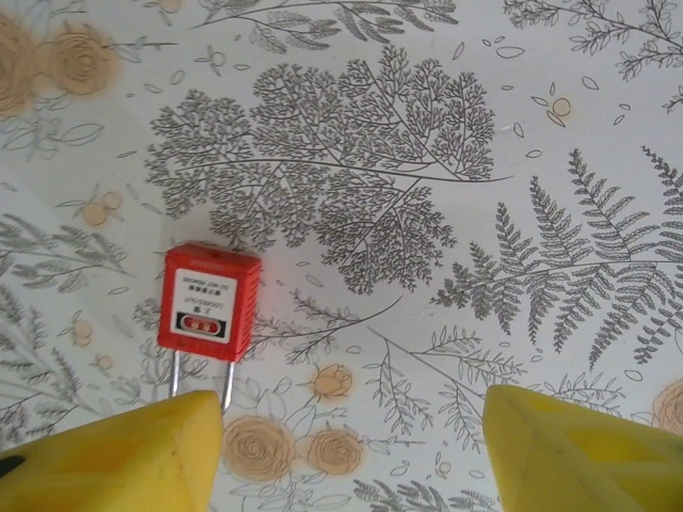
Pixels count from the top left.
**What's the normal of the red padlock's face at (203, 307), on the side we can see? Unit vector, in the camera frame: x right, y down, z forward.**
(-0.06, 0.19, -0.98)

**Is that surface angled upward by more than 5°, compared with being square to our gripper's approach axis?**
Yes

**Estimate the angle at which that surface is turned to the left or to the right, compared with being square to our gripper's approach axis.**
Left by 3°

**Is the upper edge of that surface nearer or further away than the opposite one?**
Nearer

